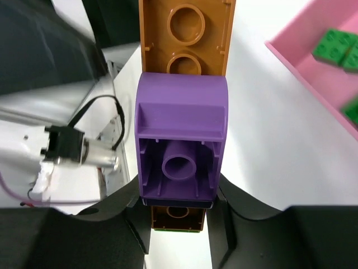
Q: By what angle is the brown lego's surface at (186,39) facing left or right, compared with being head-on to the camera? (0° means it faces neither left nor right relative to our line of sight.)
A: 3 deg left
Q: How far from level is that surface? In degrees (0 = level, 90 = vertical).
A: 57 deg
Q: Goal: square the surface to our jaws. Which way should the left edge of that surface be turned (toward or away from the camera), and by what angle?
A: turn it 4 deg toward the camera
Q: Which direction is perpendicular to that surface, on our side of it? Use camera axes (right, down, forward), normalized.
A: [-0.08, 0.48, -0.87]
